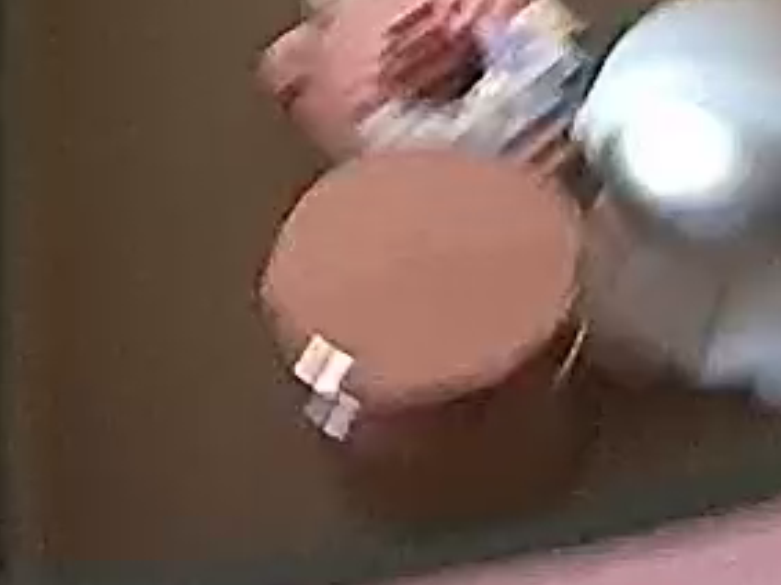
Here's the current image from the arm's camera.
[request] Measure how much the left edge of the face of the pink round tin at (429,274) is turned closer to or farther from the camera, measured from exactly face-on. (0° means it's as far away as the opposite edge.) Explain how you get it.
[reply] Normal (right, down, forward): (-0.10, -0.52, -0.85)
Result: 5° farther.
